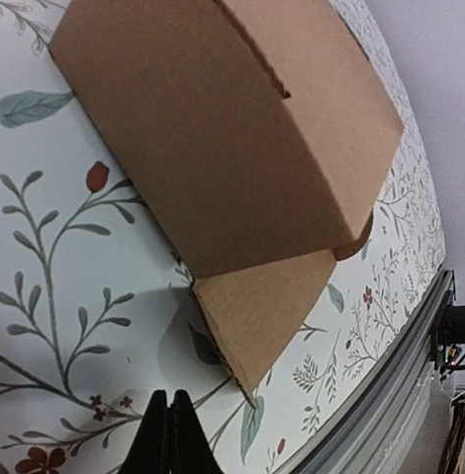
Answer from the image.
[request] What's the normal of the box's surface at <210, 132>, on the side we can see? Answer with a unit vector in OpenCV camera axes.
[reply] [-0.53, 0.50, -0.68]
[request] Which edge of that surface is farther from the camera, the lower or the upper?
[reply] Lower
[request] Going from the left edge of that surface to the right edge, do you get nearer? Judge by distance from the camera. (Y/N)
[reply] Y
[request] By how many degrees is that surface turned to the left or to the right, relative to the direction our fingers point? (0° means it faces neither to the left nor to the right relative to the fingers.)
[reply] Left by 41°
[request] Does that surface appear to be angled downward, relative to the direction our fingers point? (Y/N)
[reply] Y
